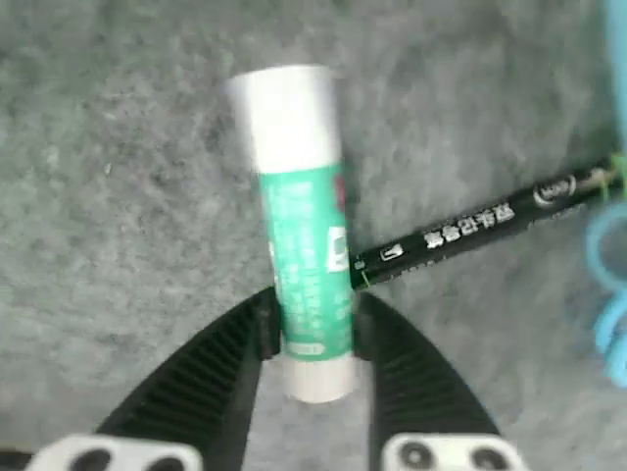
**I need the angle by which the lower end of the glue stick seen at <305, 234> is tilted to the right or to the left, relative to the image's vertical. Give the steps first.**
Ends: lower <323, 402>; upper <287, 66>
Result: 6° right

